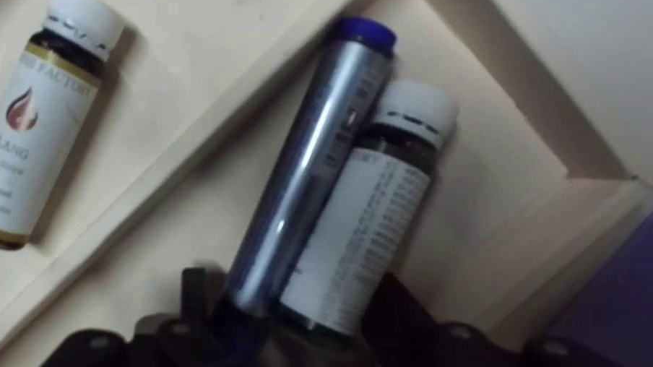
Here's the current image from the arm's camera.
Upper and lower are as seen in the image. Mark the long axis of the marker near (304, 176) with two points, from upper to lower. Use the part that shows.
(376, 22) and (240, 313)
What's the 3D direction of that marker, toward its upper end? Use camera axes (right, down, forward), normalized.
[0.41, -0.91, 0.04]
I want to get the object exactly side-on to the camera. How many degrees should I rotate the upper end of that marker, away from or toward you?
turn it toward me by 2°
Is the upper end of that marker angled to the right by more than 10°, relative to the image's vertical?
yes
